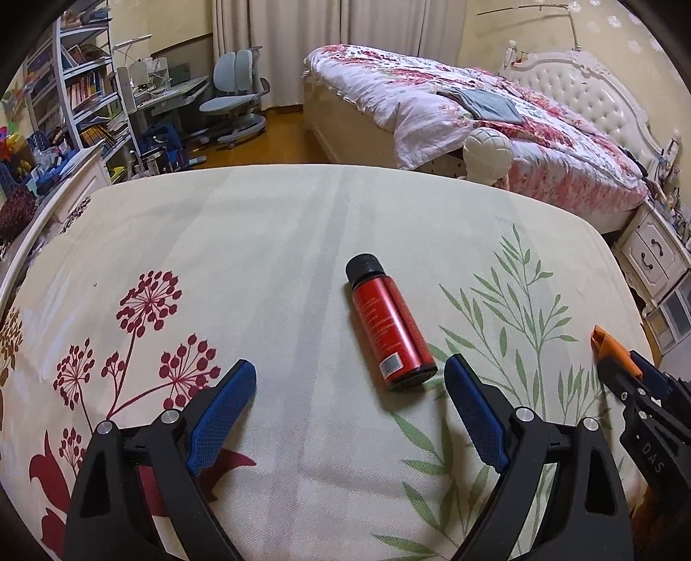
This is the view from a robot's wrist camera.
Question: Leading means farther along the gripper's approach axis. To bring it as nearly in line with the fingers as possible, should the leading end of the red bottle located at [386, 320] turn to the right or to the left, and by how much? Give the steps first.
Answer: Ends: upper [358, 255]; lower [413, 386]
Axis, lower to upper (right, down, forward): x=-0.27, y=-0.75, z=0.61
Fingers: x=-0.01, y=-0.23, z=0.97
Result: turn it to the right by 19 deg

